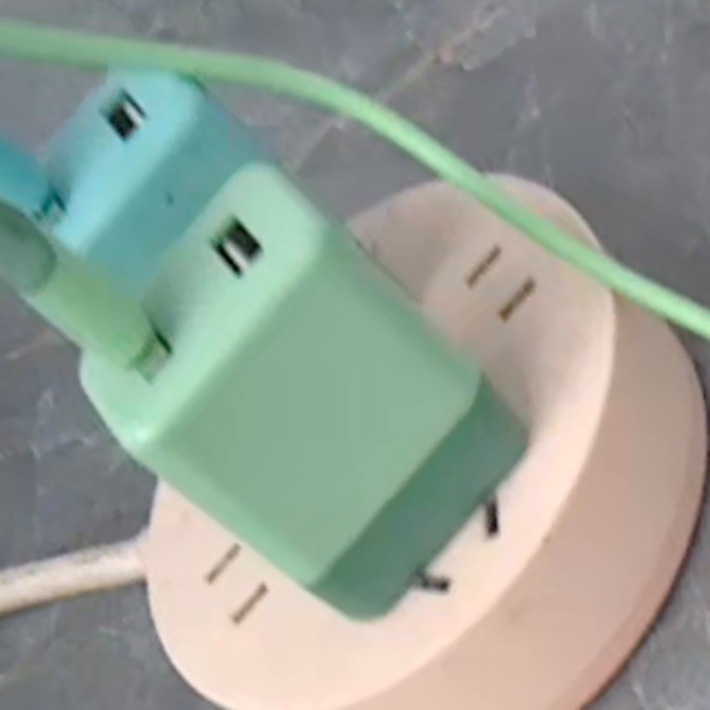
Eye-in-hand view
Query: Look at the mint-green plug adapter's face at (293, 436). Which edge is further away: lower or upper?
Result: Lower.
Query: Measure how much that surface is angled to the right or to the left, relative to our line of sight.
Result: Right by 20 degrees.
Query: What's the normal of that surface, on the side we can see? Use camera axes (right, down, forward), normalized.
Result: [0.34, 0.38, -0.86]
